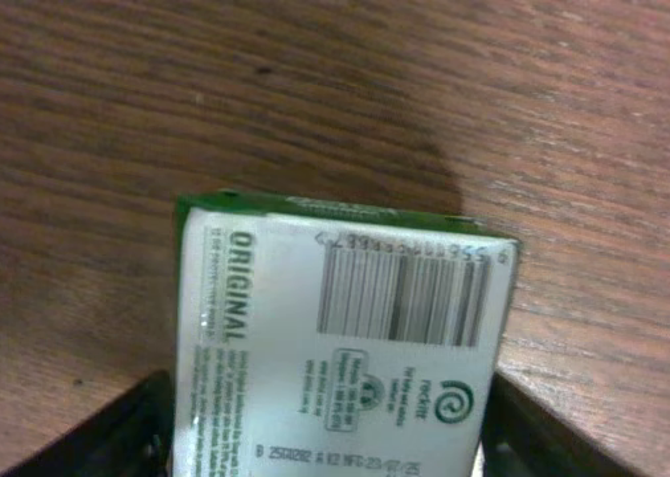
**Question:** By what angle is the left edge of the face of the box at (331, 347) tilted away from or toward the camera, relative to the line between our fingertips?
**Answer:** 0 degrees.

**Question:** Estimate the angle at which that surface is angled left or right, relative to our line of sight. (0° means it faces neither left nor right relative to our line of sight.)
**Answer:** 3 degrees right.

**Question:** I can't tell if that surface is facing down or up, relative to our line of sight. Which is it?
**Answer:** Down.

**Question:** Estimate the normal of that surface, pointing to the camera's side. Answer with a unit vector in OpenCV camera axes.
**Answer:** x=0.05, y=0.19, z=-0.98

